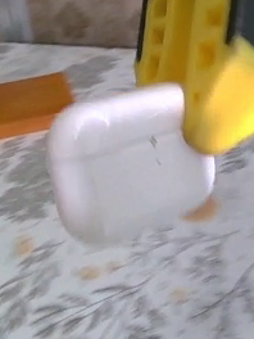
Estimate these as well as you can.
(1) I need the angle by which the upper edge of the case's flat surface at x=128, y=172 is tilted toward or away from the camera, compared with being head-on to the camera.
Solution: 12 degrees toward
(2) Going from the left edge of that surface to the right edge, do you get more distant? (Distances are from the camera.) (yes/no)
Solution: yes
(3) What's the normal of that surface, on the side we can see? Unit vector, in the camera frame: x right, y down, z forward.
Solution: [0.43, 0.19, -0.88]
